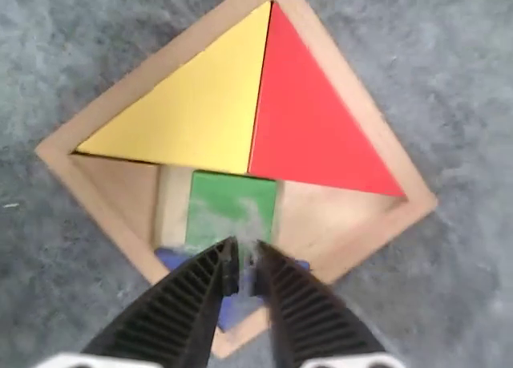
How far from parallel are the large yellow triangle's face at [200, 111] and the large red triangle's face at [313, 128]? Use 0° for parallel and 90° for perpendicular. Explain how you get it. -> Normal (right, down, forward): [0.05, 0.06, -1.00]
Other normal: [0.08, 0.10, -0.99]
Result: 3 degrees.
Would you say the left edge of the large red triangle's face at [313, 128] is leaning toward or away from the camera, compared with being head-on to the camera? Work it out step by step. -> Normal (right, down, forward): [0.08, 0.10, -0.99]
Result: Toward.
